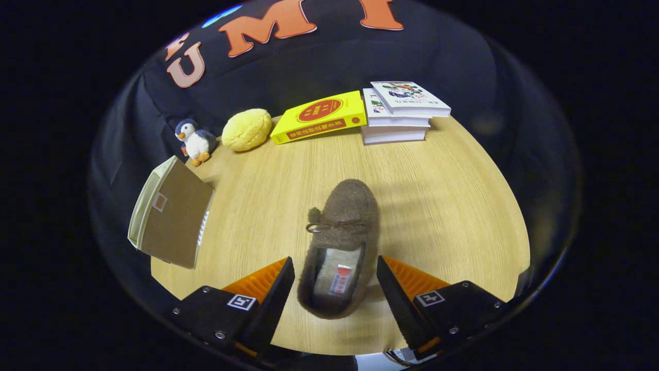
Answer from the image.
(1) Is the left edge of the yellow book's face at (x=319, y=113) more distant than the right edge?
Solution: yes
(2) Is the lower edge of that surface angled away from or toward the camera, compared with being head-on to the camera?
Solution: toward
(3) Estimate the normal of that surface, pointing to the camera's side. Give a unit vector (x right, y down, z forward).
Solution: [-0.36, -0.52, -0.77]
